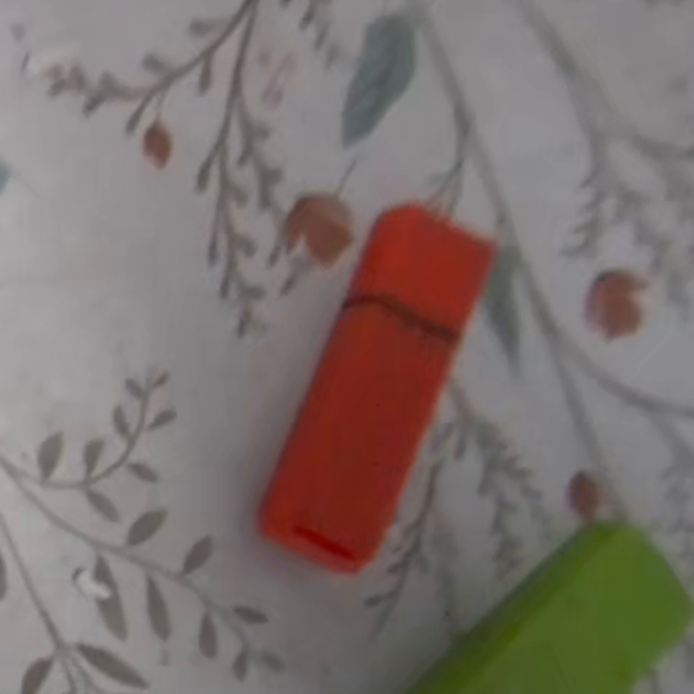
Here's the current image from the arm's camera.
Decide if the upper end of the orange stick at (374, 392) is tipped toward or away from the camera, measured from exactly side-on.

away

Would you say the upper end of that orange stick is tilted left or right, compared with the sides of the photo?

right

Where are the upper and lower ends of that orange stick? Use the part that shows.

(448, 208) and (306, 560)

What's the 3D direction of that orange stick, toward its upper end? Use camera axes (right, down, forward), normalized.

x=0.29, y=-0.88, z=0.37

